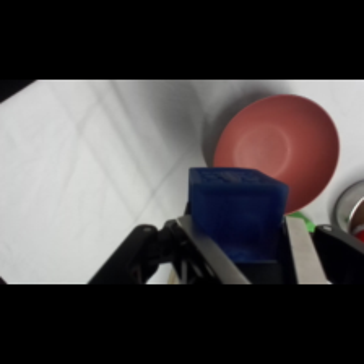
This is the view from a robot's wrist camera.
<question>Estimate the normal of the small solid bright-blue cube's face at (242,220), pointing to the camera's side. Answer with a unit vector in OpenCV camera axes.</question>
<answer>x=-0.01, y=0.24, z=-0.97</answer>
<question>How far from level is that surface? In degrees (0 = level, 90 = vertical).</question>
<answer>3°</answer>
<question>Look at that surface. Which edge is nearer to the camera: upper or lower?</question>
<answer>Upper</answer>
